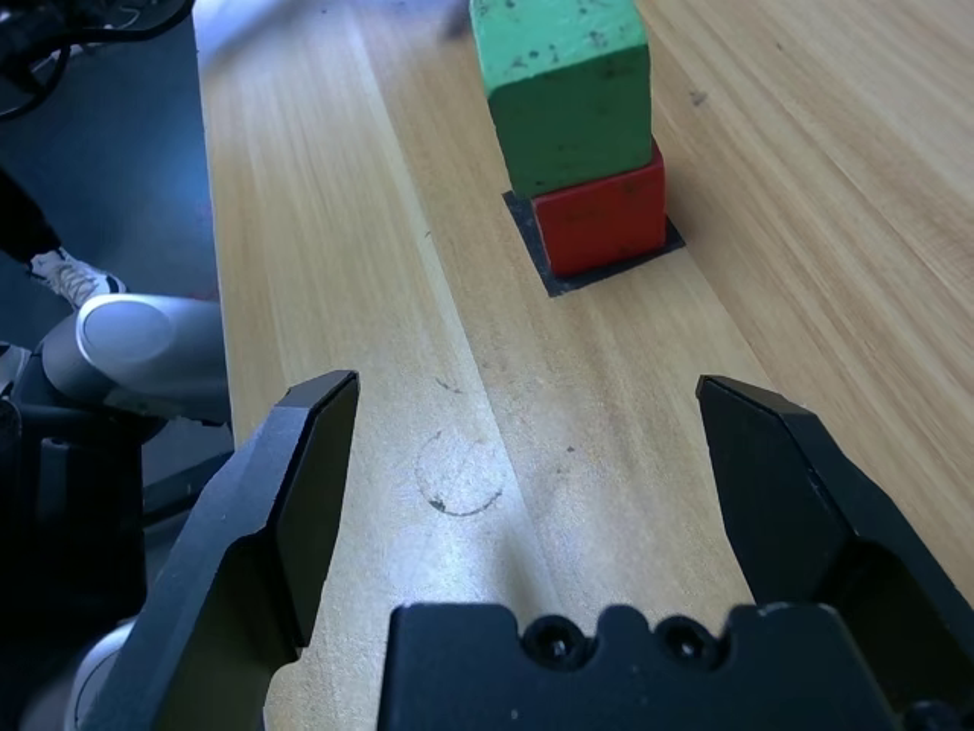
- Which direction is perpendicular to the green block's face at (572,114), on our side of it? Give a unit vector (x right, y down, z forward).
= [0.11, 0.87, -0.49]
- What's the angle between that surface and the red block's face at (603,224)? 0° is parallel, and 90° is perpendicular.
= 3°
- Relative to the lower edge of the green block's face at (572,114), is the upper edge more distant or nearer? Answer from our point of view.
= Nearer
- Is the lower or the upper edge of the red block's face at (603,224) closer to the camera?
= Upper
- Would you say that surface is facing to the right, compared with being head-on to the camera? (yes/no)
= Yes
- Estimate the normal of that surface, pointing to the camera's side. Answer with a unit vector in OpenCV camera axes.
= [0.13, 0.84, -0.52]
